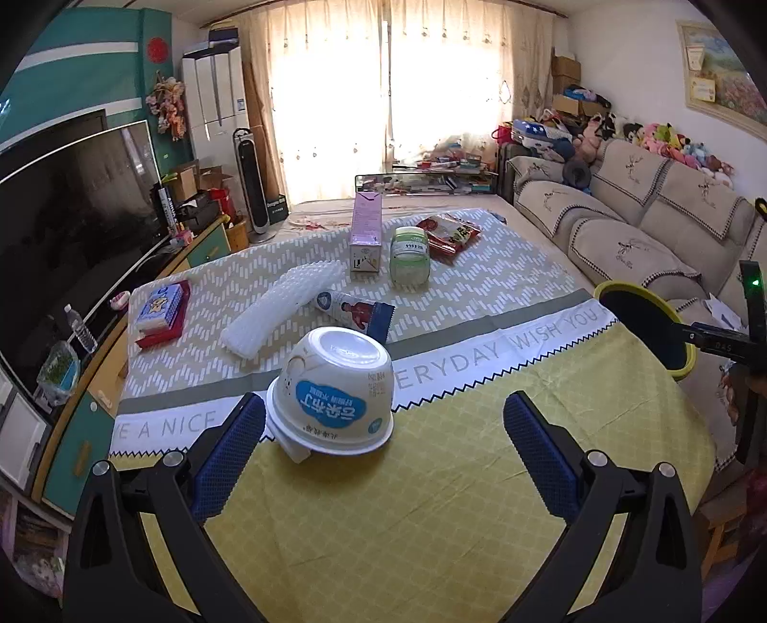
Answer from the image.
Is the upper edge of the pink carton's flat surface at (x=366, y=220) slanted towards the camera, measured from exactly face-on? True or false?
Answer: false
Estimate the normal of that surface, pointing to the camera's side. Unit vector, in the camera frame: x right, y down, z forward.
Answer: (0.06, -0.58, -0.81)
